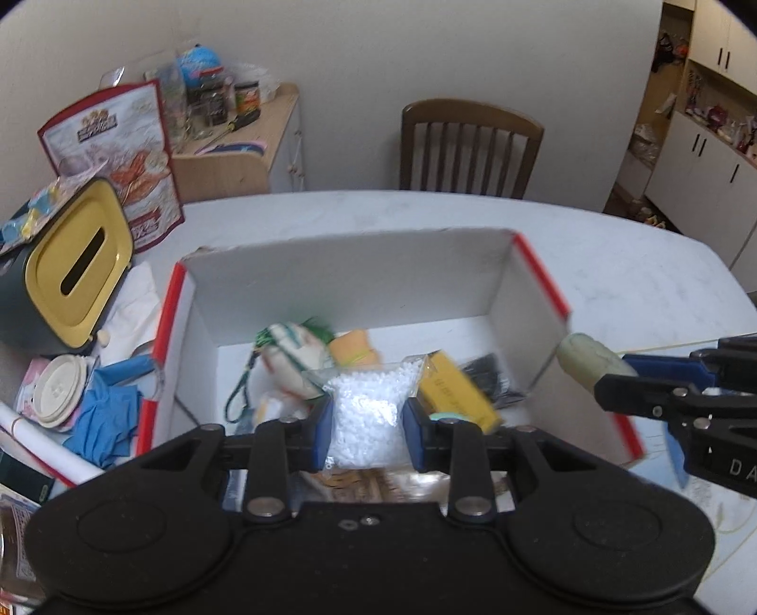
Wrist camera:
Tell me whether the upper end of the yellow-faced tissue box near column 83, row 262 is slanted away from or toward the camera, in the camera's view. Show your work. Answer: Ends: upper column 104, row 230; lower column 63, row 295
Axis, lower to upper (right, down, forward): x=-0.06, y=-0.75, z=0.66
Result: away
